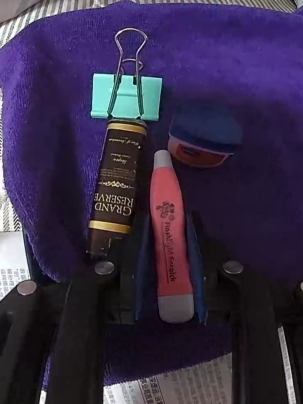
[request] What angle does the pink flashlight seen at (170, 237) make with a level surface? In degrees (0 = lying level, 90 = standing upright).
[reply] 2°
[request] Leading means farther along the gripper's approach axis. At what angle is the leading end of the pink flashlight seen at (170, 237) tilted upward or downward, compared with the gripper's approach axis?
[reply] 47° upward
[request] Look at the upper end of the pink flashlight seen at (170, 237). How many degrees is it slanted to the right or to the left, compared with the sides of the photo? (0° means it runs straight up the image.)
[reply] 5° to the left
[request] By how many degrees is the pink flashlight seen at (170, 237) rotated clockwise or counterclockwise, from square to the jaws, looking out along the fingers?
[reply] 6° counterclockwise
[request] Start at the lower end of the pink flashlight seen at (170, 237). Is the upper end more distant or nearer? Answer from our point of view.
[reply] more distant
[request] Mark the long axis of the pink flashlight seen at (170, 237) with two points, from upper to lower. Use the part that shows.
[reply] (162, 150) and (177, 323)
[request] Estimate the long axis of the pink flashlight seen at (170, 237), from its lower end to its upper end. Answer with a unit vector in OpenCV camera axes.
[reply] x=-0.06, y=-0.96, z=0.29
